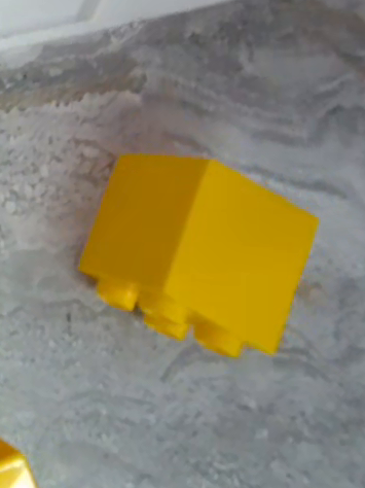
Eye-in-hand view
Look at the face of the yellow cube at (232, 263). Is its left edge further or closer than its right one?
closer
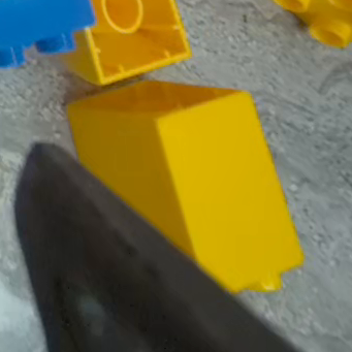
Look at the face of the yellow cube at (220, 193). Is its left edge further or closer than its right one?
closer
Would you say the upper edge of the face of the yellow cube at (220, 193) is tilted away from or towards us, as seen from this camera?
towards
